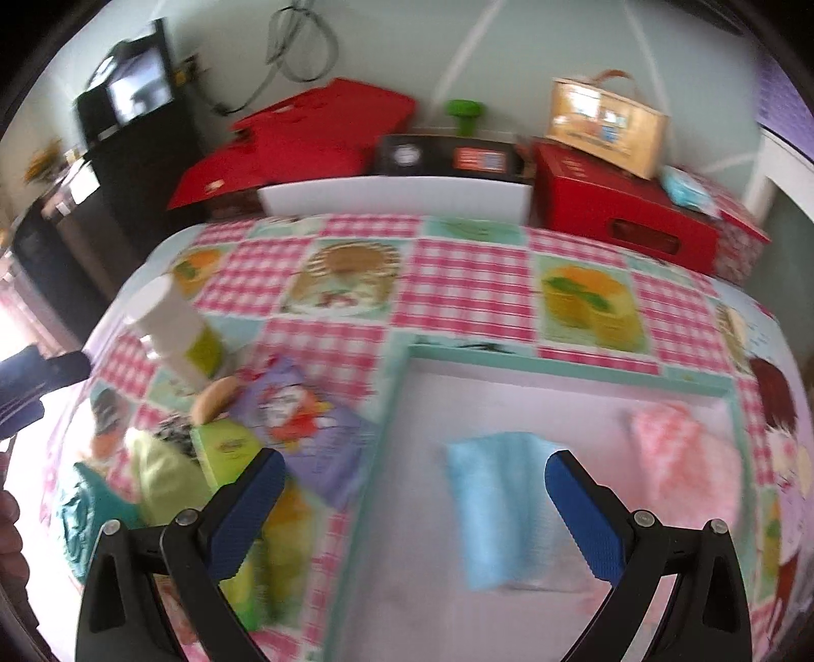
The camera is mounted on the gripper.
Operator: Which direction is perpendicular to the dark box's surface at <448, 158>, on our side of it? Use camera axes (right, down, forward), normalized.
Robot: x=-0.10, y=0.52, z=-0.85
